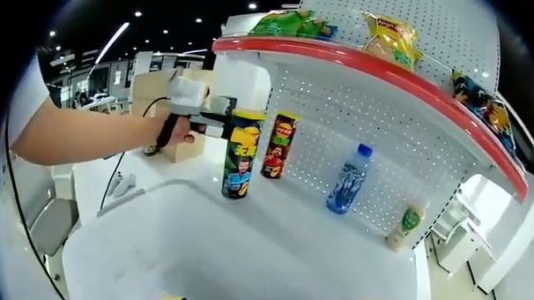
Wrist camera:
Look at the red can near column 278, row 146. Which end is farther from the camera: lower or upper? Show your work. Ends: upper column 288, row 114; lower column 269, row 178
Axis, lower to upper (right, down, forward): [0.23, -0.92, -0.32]
Result: Lower
